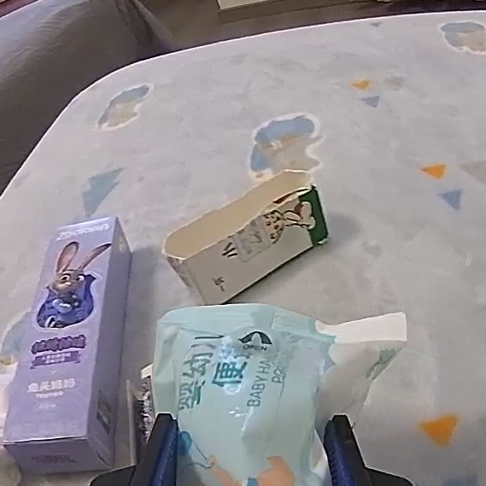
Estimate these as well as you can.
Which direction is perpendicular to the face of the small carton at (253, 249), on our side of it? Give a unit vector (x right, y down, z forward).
[0.44, 0.39, -0.81]
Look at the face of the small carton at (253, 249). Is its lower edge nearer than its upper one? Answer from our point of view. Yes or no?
No
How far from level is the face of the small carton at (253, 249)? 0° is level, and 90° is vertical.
82°
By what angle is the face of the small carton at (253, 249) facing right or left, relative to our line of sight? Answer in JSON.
{"direction": "right", "degrees": 30}
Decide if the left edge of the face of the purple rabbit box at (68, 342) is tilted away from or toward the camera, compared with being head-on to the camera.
Away
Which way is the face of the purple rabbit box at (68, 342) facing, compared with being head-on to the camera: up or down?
Up
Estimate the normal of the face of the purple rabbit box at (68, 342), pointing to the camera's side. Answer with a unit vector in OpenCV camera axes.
[-0.15, -0.75, -0.65]
